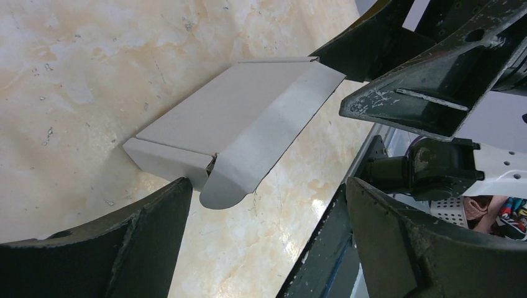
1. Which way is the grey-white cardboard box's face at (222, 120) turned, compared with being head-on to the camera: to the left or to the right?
left
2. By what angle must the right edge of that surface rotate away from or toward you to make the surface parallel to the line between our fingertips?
turn it away from me by 16 degrees
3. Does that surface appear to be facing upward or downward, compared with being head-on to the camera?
up
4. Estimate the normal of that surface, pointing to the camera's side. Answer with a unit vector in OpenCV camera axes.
x=-0.27, y=-0.77, z=-0.58
